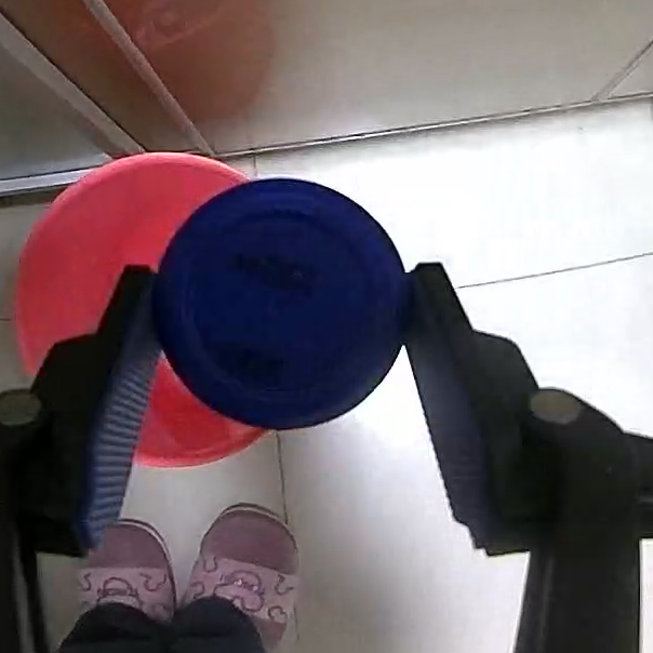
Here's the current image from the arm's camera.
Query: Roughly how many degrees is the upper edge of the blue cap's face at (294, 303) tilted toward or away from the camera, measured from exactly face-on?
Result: 2° toward
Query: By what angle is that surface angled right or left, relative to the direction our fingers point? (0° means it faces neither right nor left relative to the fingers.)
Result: 8° left
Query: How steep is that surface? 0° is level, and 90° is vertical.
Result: 4°
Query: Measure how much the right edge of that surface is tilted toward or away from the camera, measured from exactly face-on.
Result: 6° toward
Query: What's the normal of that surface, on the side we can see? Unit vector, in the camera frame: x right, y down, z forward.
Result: [-0.05, 0.08, -1.00]
